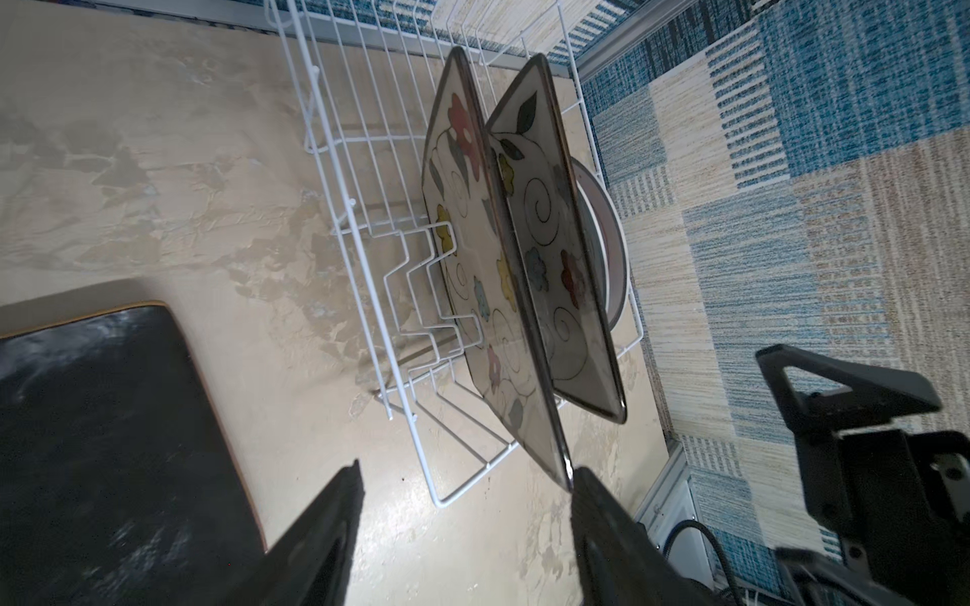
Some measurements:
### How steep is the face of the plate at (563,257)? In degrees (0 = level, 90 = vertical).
64 degrees

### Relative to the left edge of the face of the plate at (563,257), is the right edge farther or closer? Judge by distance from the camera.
Closer

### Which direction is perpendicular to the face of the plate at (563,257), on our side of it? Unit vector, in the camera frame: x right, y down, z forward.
(-0.94, 0.25, -0.24)

